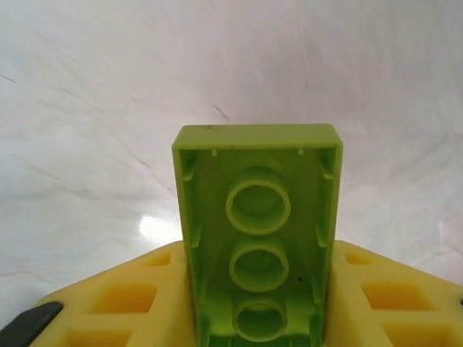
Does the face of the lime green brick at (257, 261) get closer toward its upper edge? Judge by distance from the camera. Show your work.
Normal (right, down, forward): [-0.08, 0.38, -0.92]
Result: yes
